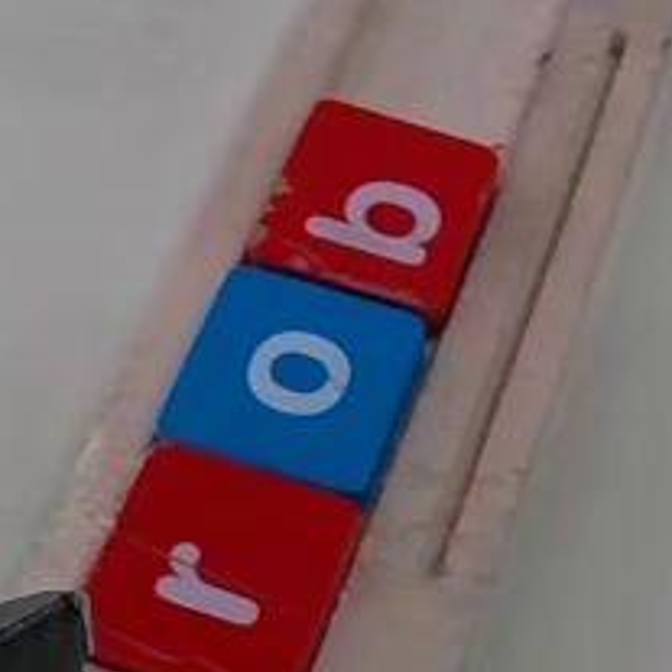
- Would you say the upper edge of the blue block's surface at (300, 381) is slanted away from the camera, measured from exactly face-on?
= yes
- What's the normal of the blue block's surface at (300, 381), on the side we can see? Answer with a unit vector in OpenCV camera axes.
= [0.00, -0.55, -0.83]
